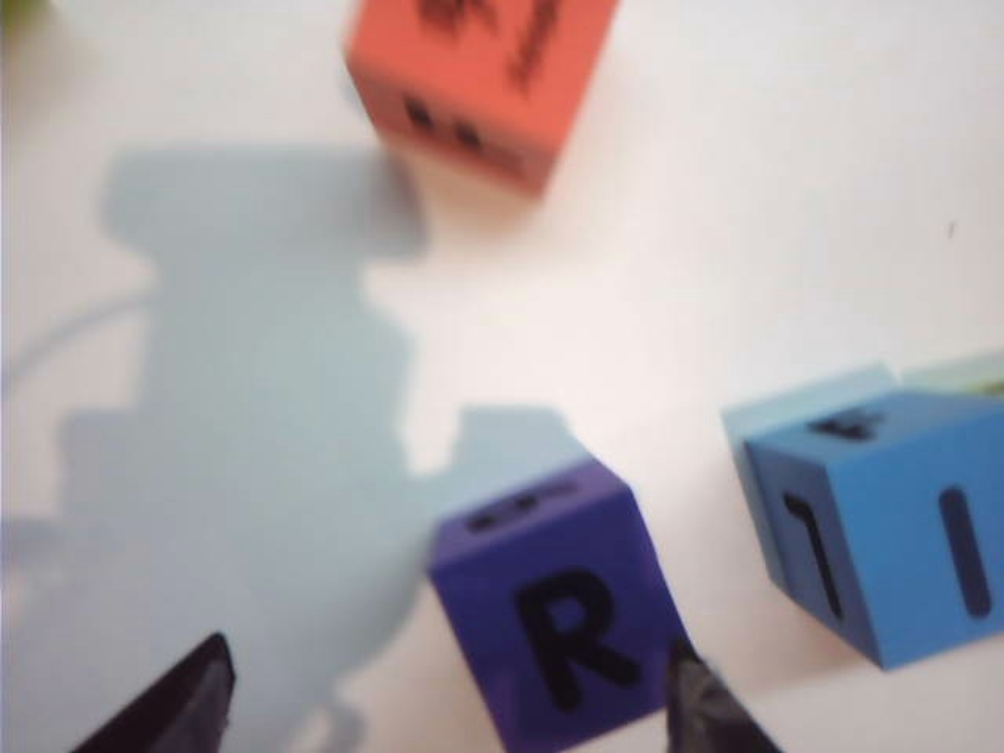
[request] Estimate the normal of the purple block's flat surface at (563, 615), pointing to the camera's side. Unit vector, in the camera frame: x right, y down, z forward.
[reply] (0.02, 0.05, -1.00)
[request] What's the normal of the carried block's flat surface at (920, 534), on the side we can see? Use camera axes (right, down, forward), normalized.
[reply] (0.02, 0.06, -1.00)
